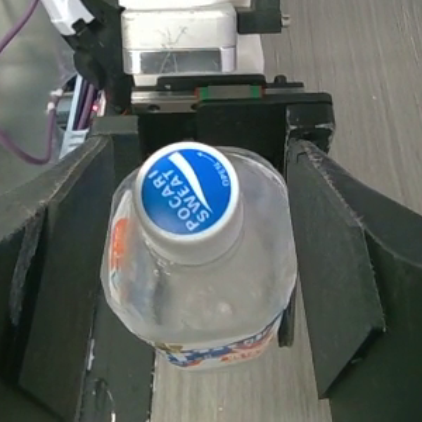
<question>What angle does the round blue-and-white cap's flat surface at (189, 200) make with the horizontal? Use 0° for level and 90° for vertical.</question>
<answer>21 degrees</answer>
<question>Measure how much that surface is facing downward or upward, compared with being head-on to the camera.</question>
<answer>4 degrees up</answer>
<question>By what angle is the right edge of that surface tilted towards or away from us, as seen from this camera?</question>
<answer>5 degrees towards</answer>
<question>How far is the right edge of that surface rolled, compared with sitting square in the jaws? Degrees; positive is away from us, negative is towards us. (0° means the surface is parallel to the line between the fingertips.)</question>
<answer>-4</answer>
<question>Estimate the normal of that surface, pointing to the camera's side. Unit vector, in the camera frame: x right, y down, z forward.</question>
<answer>[-0.05, -0.06, -1.00]</answer>
